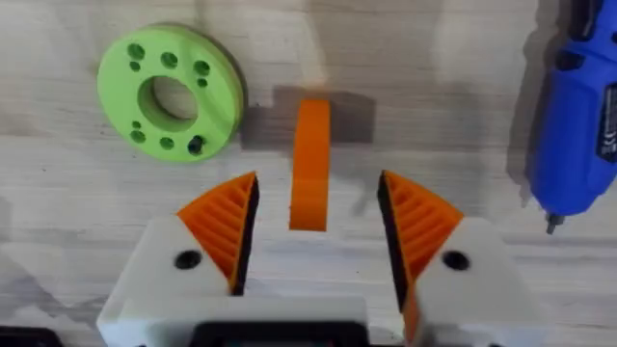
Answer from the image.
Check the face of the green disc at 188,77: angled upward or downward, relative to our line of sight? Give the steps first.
Normal (right, down, forward): [-0.05, 0.54, -0.84]
Result: Down.
